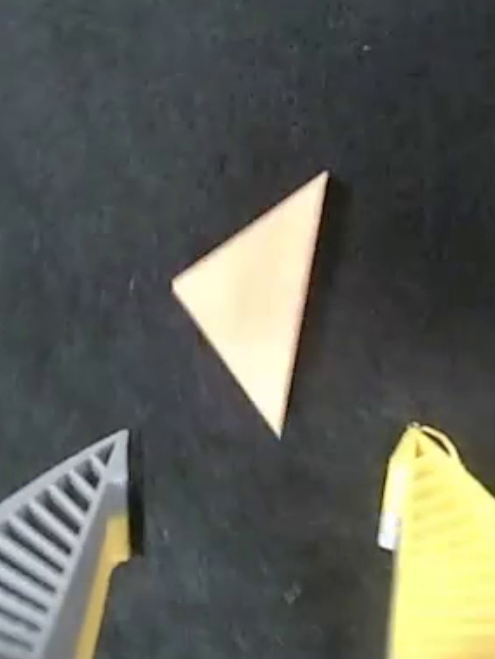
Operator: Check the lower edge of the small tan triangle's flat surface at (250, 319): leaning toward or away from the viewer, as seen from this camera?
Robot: away
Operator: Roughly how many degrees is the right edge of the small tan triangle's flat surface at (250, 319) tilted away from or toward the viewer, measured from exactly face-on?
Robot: toward by 7 deg
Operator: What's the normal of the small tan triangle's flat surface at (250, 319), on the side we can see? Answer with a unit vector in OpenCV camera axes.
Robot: x=-0.13, y=0.23, z=-0.97
